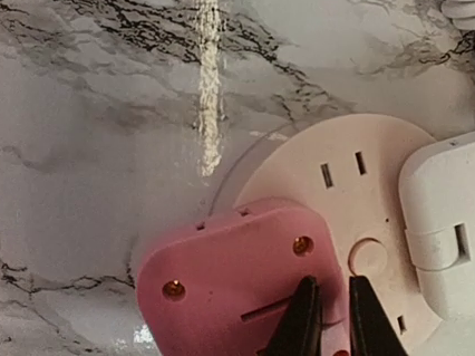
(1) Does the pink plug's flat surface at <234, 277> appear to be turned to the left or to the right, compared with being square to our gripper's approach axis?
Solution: To the right
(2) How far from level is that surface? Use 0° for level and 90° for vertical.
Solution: 2 deg
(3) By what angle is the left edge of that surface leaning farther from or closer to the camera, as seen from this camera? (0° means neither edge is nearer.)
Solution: 12 deg closer to the camera
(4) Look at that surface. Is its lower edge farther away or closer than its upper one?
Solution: Farther away
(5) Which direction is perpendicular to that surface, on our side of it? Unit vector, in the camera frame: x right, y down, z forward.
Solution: x=0.20, y=0.10, z=-0.98
